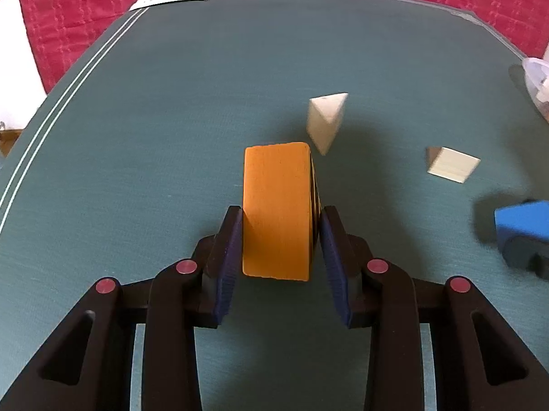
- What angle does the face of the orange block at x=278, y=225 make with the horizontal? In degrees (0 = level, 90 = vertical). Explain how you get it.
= Normal (right, down, forward): x=-0.35, y=-0.03, z=-0.93
Up: x=0.01, y=-0.52, z=-0.86
Result: 36°
